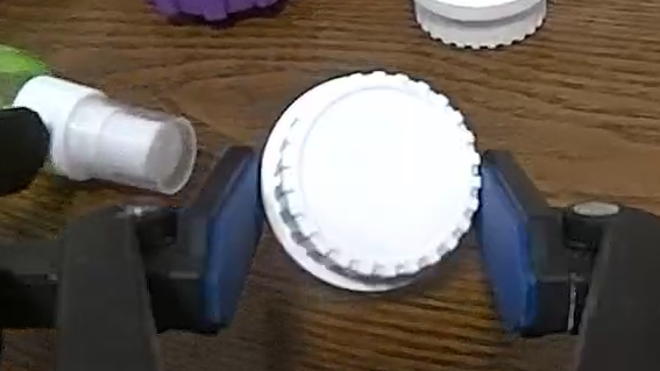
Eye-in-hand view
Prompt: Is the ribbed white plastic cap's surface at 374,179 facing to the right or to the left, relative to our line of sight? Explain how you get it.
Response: Normal (right, down, forward): x=0.12, y=-0.20, z=-0.97
Result: right

